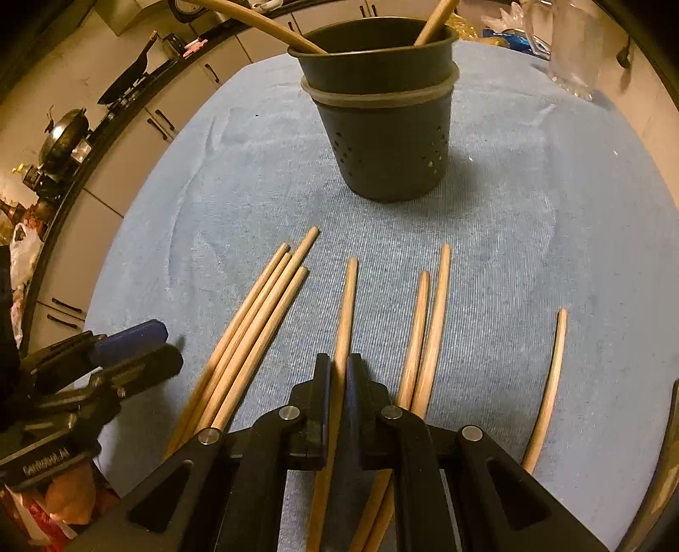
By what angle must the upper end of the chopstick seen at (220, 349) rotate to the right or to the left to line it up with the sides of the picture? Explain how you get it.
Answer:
Ends: upper (286, 243); lower (166, 459)
Result: turn it to the left by 29°
